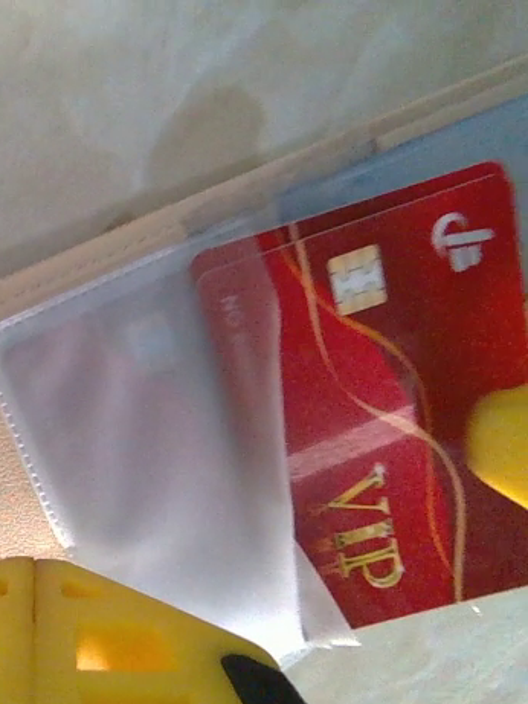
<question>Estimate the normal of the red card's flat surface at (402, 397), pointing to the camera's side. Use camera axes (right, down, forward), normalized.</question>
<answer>(0.28, 0.25, -0.93)</answer>
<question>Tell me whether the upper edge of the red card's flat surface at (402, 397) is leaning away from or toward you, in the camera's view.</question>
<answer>Toward me</answer>
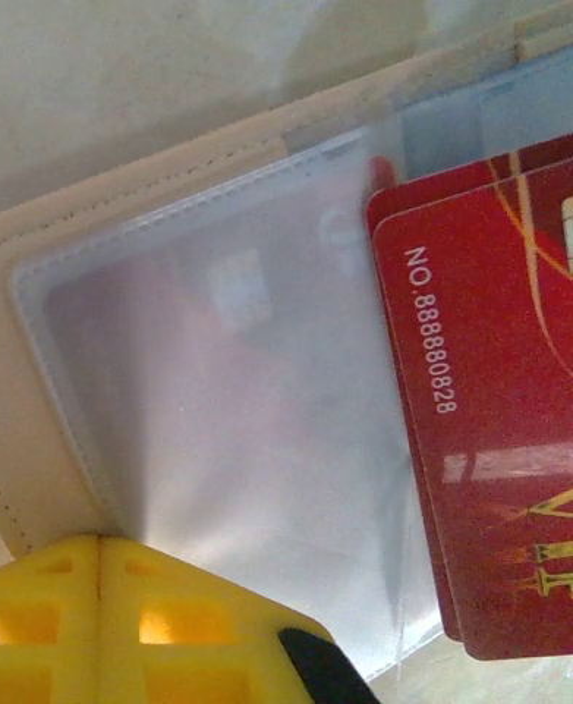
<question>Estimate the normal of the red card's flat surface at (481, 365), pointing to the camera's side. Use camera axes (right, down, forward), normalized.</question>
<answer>(-0.03, 0.38, -0.92)</answer>
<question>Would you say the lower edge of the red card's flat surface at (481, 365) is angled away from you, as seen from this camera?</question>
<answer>Yes</answer>
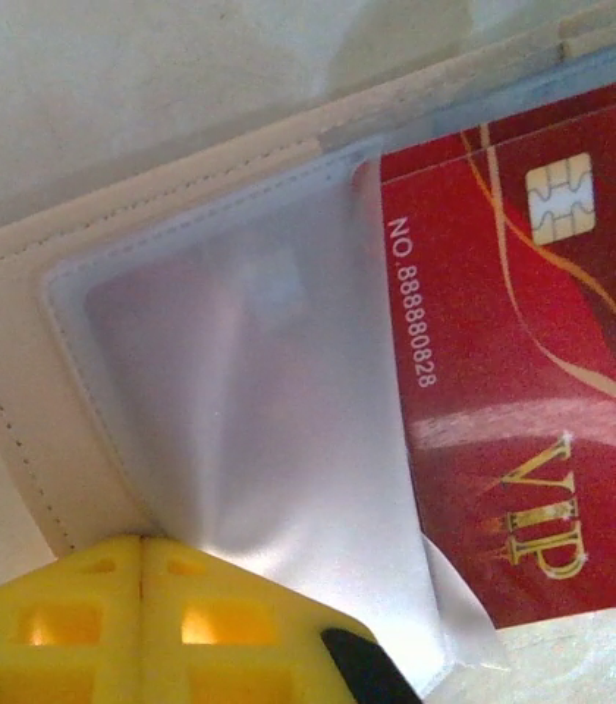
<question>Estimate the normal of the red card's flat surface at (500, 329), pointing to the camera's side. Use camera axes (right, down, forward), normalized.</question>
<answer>(0.12, 0.39, -0.91)</answer>
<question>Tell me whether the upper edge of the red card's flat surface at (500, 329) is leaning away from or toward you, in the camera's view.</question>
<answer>Toward me</answer>
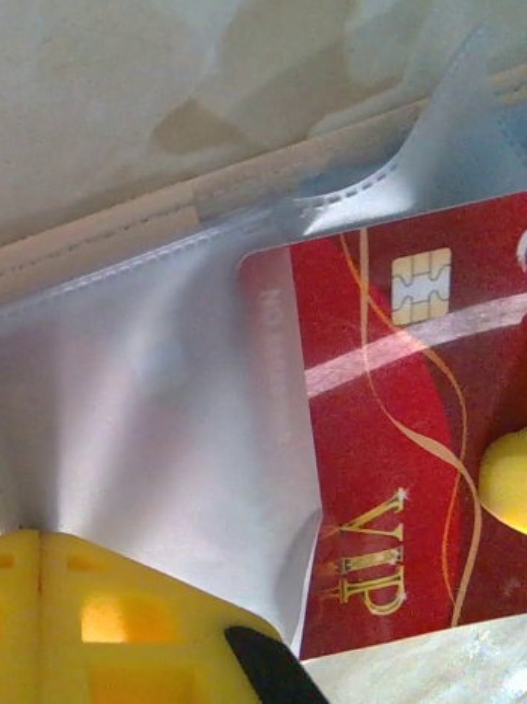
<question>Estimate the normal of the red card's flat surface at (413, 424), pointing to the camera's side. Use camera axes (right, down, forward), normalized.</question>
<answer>(0.38, 0.31, -0.87)</answer>
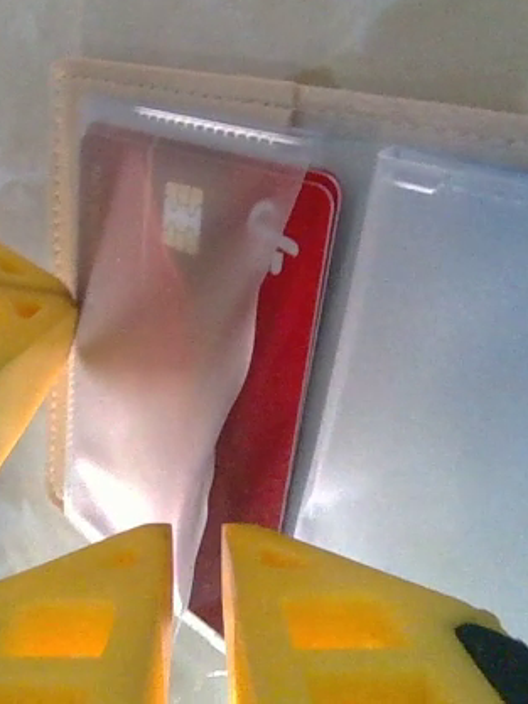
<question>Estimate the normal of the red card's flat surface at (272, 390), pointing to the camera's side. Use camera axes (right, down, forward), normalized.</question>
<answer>(-0.55, 0.28, -0.79)</answer>
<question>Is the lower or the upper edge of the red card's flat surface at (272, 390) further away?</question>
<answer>The lower edge</answer>
